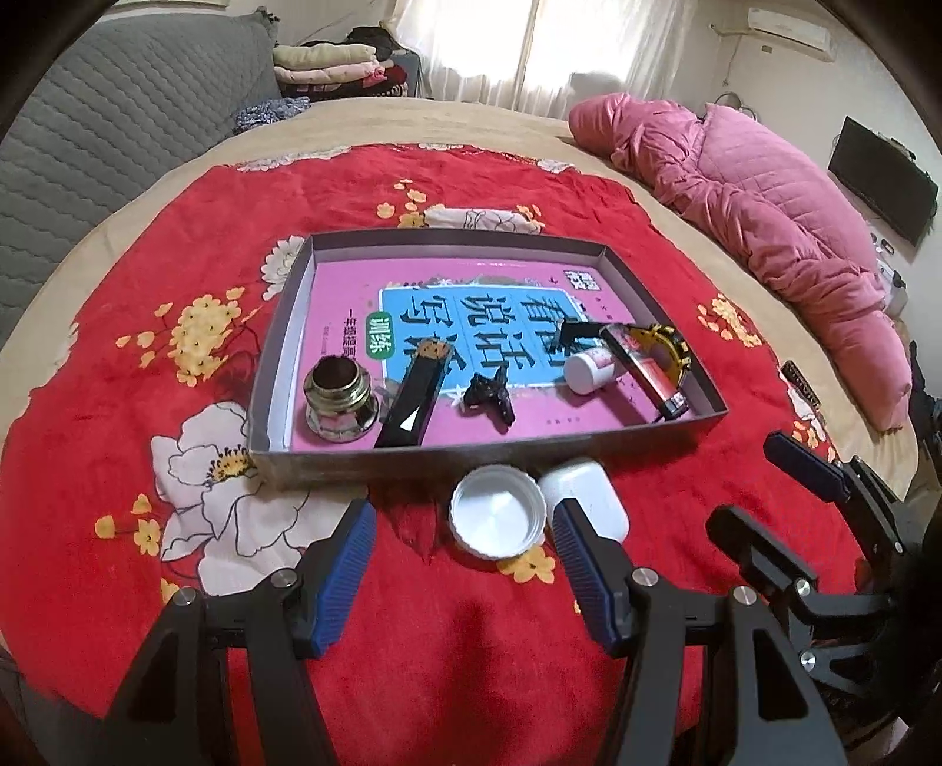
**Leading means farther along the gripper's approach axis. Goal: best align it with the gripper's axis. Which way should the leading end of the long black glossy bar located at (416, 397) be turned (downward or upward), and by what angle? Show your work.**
Ends: upper (439, 339); lower (394, 455)
Axis, lower to upper (right, down, forward): (0.22, -0.76, 0.61)
Fingers: (-0.02, -0.19, 0.98)
Result: Turn it down by 41°

